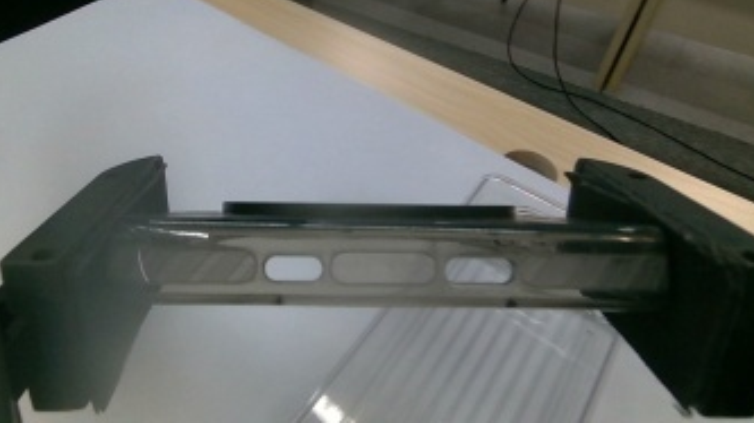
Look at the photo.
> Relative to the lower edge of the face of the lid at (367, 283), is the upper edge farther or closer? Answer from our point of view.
closer
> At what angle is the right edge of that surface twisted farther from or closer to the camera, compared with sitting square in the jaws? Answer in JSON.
{"direction": "none", "degrees": 0}
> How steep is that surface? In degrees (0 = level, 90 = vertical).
50 degrees
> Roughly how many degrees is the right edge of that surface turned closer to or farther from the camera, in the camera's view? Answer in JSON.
{"direction": "farther", "degrees": 5}
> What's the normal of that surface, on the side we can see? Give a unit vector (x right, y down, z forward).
(0.11, 0.21, -0.97)
